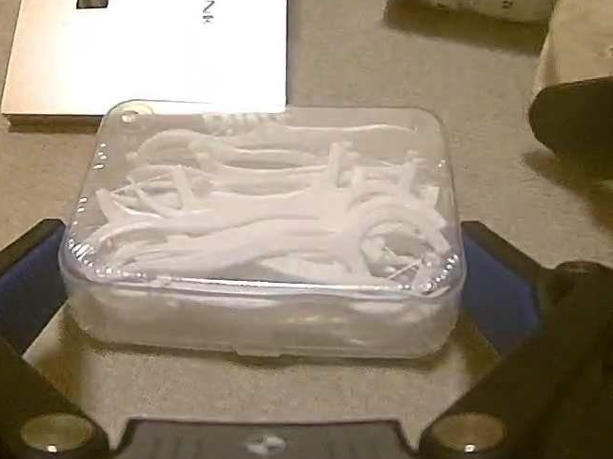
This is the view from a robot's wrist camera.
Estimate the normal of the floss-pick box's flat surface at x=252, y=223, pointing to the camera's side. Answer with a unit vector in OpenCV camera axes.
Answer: x=0.02, y=-0.52, z=-0.85
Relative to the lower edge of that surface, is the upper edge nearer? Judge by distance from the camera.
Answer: No
